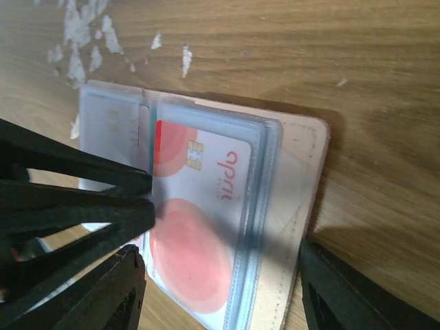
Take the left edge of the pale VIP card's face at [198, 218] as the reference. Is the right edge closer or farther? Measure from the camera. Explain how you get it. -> Normal (right, down, forward): [-0.64, 0.13, -0.76]
Result: Closer.
